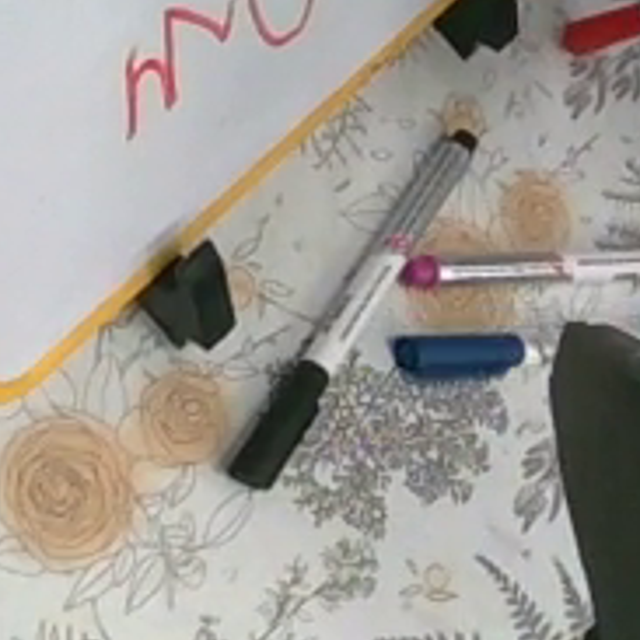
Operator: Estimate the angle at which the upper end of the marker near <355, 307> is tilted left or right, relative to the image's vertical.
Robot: right by 32 deg
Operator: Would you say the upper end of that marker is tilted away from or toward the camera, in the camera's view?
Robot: away
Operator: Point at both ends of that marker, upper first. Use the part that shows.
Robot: <465, 129> and <245, 484>
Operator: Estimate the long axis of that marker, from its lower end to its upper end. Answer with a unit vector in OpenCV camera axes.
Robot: (0.46, -0.73, 0.50)
